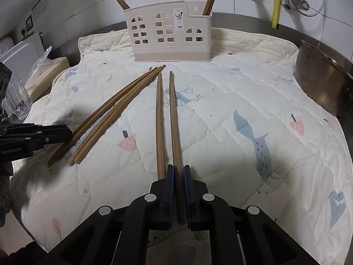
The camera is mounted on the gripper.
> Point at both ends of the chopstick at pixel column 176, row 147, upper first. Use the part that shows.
column 170, row 71 and column 182, row 223
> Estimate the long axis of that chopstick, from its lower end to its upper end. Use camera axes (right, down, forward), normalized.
x=-0.06, y=-0.75, z=0.66
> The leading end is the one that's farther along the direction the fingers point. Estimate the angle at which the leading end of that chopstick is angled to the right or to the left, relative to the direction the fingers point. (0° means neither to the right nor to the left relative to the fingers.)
left by 4°
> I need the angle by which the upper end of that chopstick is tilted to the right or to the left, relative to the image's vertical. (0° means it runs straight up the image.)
left by 4°
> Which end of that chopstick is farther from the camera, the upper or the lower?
upper
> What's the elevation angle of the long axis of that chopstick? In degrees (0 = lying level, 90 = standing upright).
1°
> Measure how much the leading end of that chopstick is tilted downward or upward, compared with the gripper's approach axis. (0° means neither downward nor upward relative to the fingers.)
up by 34°
